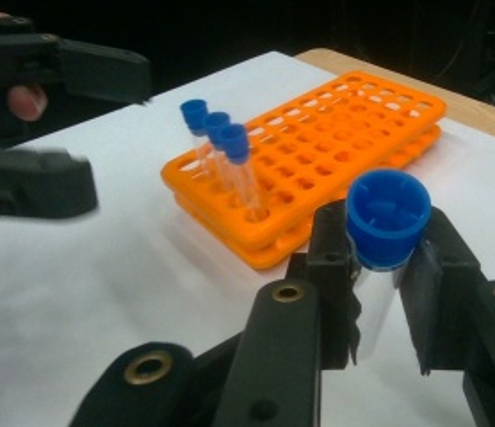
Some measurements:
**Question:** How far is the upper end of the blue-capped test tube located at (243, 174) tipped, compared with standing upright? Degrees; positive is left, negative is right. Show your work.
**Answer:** Ends: upper (229, 125); lower (257, 222)
Axis, lower to upper (right, down, forward): x=-0.19, y=-0.63, z=-0.75
Up: x=-0.19, y=-0.73, z=-0.66
Result: 1

